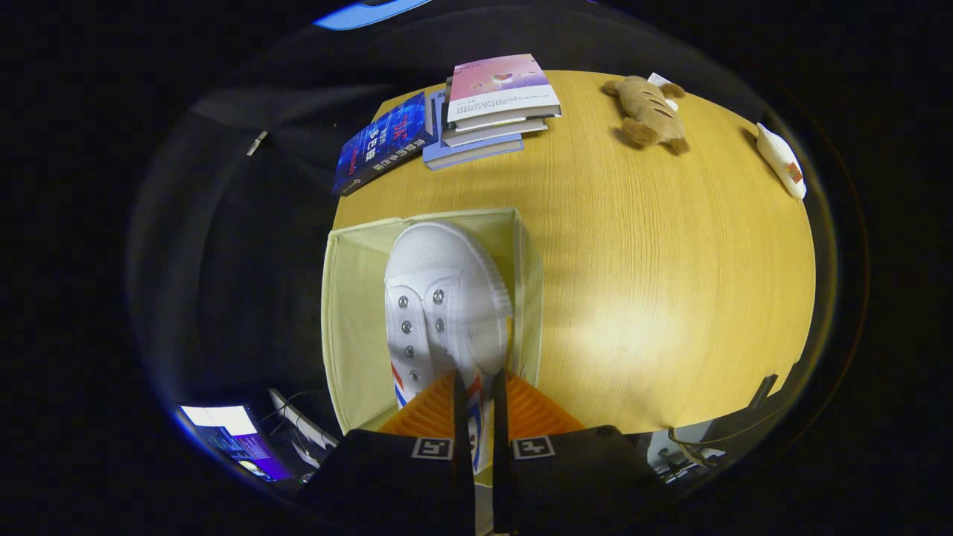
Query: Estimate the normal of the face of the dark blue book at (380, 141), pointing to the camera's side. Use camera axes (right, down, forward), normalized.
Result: [-0.46, -0.09, -0.88]
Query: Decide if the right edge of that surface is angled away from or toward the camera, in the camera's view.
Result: toward
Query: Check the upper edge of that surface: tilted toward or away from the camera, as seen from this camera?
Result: away
